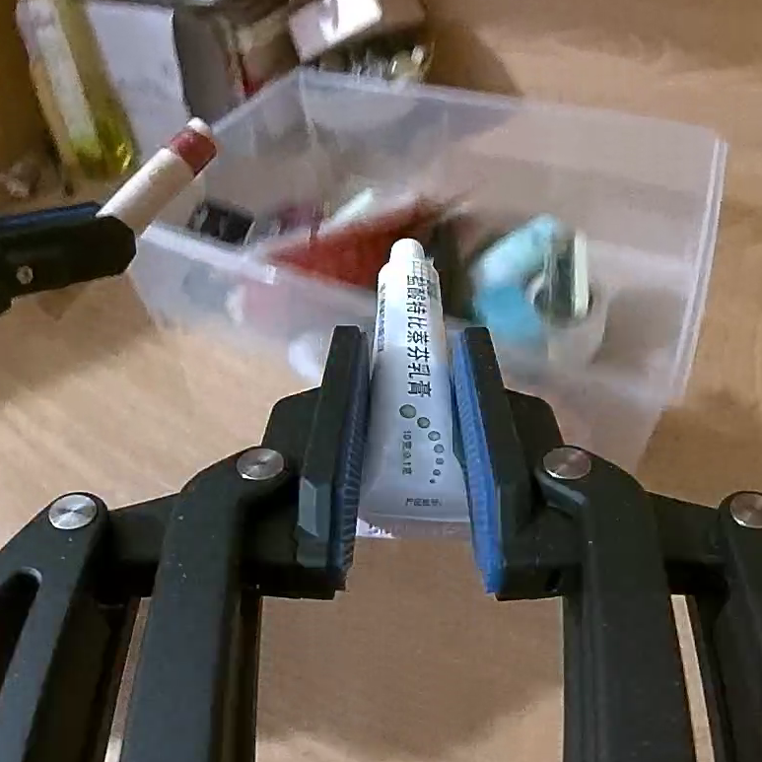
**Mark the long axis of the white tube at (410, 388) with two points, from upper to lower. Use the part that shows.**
(407, 239) and (413, 536)

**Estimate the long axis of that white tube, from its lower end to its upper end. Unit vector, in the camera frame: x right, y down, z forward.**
(0.02, -0.73, 0.68)

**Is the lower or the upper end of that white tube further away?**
Upper

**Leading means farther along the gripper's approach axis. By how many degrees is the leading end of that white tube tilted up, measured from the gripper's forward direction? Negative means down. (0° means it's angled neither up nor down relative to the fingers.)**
15

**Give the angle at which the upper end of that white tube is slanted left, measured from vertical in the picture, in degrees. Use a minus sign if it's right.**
1

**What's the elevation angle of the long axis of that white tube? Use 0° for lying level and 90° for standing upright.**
4 deg

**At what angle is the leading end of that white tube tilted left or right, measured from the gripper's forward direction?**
0 deg

